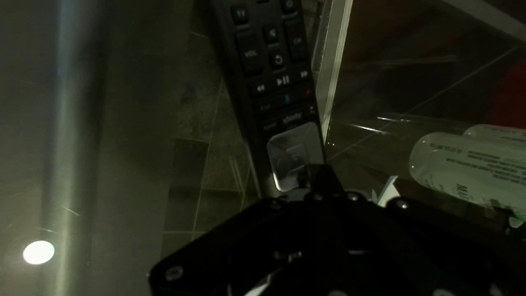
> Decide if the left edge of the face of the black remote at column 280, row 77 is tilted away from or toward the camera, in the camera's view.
toward
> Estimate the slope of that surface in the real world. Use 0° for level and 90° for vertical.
3 degrees
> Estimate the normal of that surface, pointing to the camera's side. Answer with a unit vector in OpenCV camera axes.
(0.40, 0.20, -0.90)
